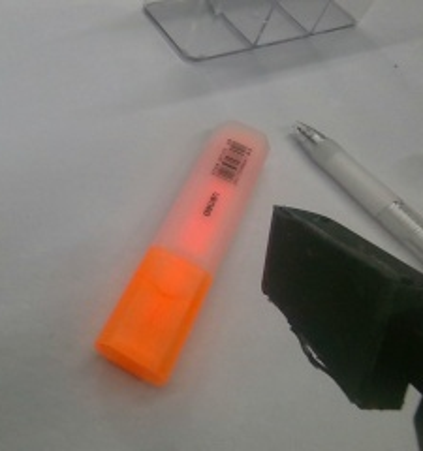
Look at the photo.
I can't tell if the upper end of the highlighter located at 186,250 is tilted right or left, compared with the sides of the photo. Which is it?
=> right
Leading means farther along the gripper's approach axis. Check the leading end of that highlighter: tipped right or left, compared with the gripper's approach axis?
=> right
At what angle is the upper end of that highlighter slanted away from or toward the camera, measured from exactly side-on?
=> away by 38°
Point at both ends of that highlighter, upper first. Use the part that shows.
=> 249,126 and 125,370
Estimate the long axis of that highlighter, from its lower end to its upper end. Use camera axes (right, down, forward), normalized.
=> [0.33, -0.71, 0.63]
